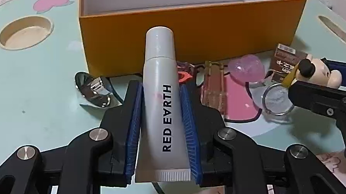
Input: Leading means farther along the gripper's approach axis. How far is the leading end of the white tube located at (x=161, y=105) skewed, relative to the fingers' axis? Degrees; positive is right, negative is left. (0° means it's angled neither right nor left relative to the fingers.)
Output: -1
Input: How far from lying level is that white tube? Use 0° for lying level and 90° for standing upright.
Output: 6 deg.
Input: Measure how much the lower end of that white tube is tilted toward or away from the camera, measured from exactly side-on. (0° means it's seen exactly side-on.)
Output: 37 deg toward the camera.
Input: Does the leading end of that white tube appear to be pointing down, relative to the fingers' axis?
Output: Nope.
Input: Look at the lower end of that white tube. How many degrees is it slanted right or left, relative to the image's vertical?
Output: 2 deg right.
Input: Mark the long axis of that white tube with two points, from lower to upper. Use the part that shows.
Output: (x=164, y=182) and (x=158, y=26)
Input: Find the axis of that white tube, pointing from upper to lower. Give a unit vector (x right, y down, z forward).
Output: [0.06, 0.82, -0.57]
